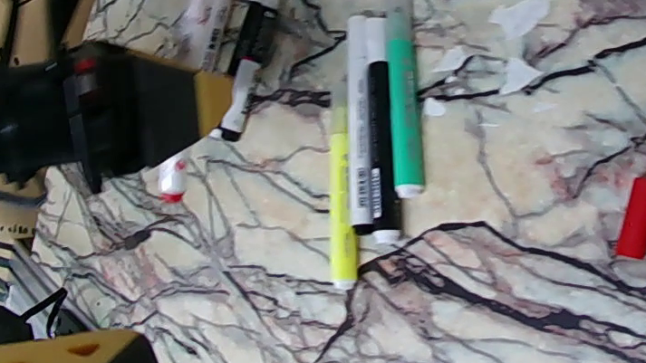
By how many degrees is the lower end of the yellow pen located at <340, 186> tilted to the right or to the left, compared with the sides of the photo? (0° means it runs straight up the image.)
2° to the right
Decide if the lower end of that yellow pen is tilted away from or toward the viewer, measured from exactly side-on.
Toward the viewer
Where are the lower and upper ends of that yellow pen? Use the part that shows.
<344, 290> and <337, 81>
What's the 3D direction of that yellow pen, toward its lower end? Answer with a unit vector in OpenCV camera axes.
[0.01, 0.97, -0.23]
